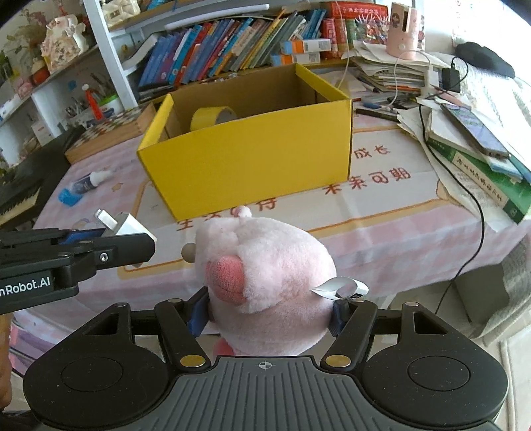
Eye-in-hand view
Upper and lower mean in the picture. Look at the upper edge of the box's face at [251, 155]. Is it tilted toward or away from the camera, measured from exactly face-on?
toward

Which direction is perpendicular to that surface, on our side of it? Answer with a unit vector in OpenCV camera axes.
[0.18, 0.72, -0.67]

